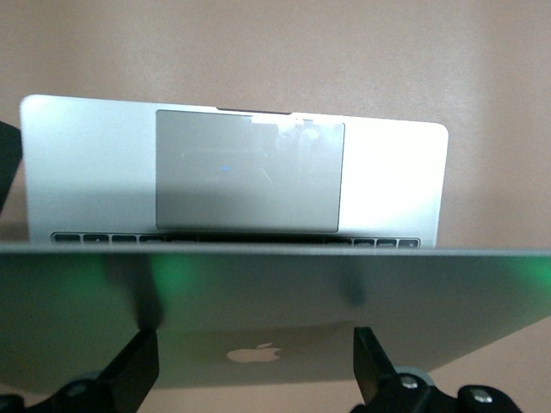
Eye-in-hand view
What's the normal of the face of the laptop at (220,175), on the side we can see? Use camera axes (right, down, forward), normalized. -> (0.14, 0.12, -0.98)
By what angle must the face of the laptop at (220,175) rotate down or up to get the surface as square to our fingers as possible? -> Turn it 3 degrees up
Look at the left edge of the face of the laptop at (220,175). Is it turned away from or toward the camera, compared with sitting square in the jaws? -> Toward the camera
